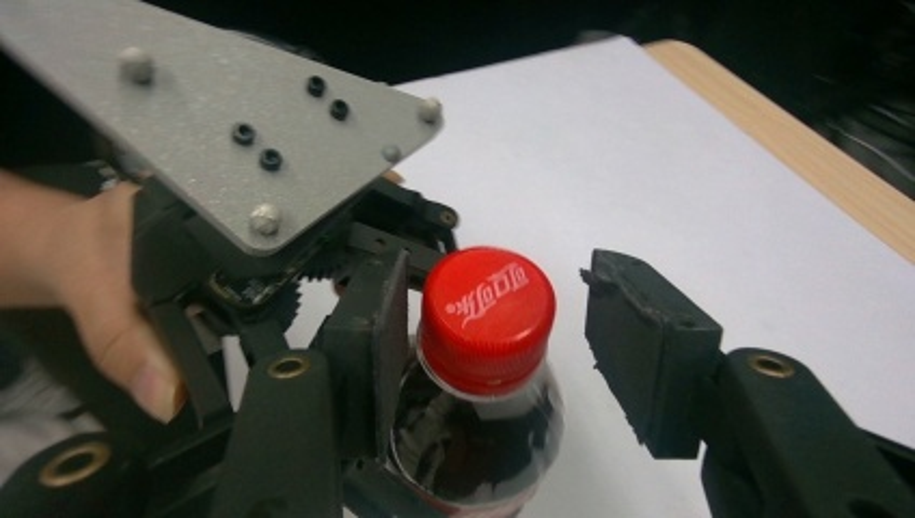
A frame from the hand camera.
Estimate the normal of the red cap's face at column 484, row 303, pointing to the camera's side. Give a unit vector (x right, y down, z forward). [0.02, -0.60, -0.80]
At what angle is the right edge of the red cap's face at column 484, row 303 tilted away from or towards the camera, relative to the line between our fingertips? away from the camera by 1°
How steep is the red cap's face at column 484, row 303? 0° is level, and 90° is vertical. 1°
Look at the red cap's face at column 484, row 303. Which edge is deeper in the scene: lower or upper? the upper edge
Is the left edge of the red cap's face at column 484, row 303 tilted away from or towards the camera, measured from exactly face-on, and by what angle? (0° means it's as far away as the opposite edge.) towards the camera by 5°
